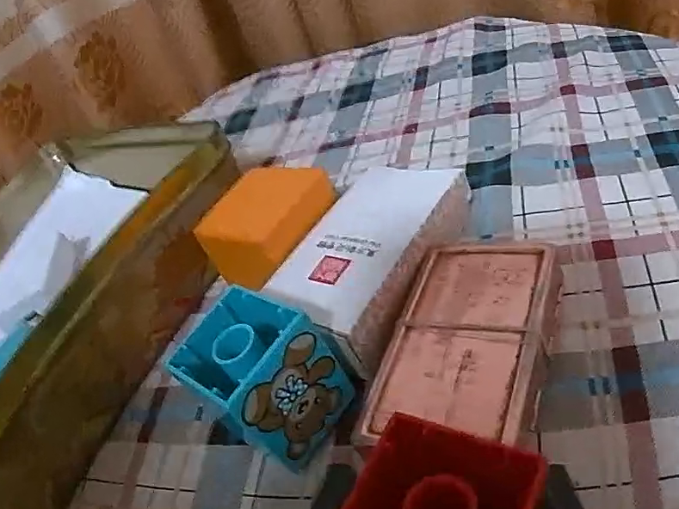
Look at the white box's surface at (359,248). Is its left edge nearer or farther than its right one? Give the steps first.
Normal (right, down, forward): [-0.35, -0.71, -0.61]
Result: Farther
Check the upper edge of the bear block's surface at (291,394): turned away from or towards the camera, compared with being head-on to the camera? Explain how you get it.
Normal (right, down, forward): [0.71, 0.21, -0.67]
Result: Towards the camera
